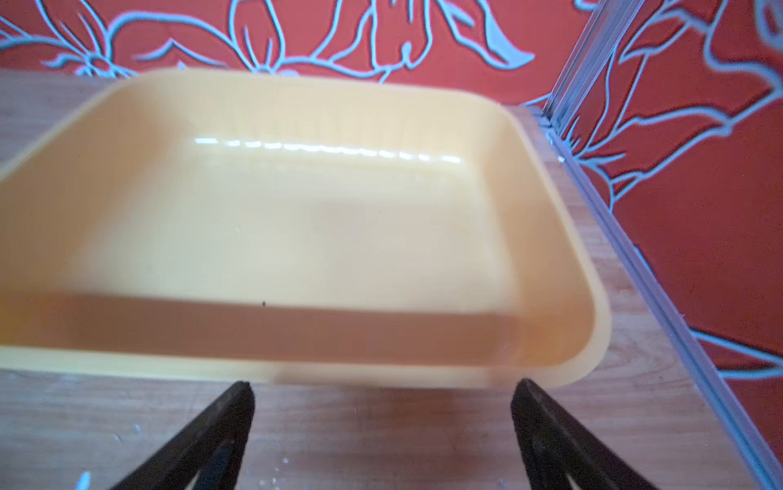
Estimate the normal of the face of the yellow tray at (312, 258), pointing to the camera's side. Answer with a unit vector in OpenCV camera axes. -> (0.10, -0.58, -0.81)
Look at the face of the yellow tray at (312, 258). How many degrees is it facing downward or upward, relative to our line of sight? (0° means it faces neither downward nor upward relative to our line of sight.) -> 33° upward
